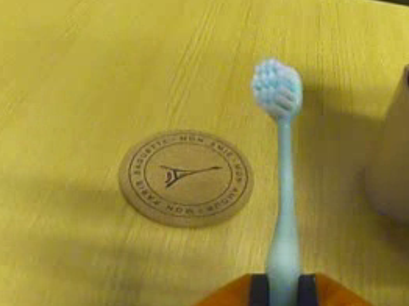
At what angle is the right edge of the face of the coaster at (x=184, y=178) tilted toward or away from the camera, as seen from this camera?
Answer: 3 degrees away
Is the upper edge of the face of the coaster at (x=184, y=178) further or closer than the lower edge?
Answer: Further
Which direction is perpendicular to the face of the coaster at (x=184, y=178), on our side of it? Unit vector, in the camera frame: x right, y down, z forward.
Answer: x=0.07, y=-0.67, z=-0.74
